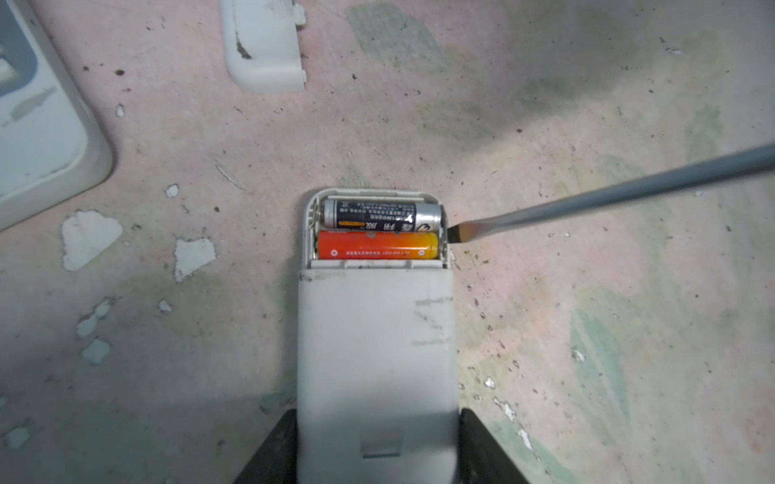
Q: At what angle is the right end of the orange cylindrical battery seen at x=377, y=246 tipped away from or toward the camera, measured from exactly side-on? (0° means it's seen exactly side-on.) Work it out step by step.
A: Ends: right x=437, y=247; left x=317, y=245
Axis, left to right (right, down, forward): x=0.99, y=0.02, z=0.12
Result: 5° away
